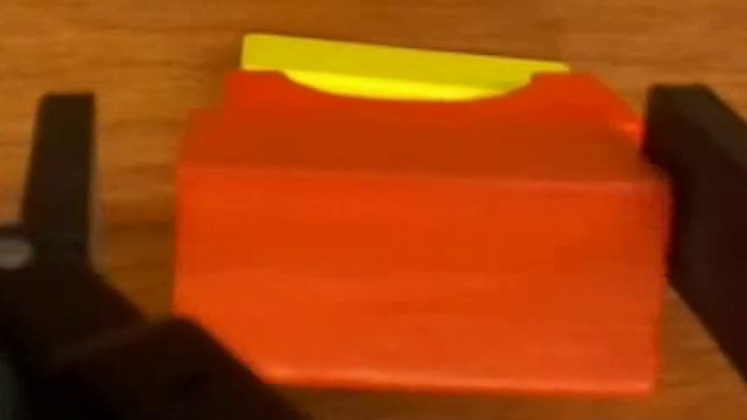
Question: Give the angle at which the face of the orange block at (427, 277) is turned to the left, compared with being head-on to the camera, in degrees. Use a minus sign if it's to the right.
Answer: -7

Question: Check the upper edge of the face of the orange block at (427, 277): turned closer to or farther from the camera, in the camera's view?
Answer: Closer to the camera.

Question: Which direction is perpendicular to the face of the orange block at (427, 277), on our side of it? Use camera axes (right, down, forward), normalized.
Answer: x=0.07, y=0.28, z=-0.96

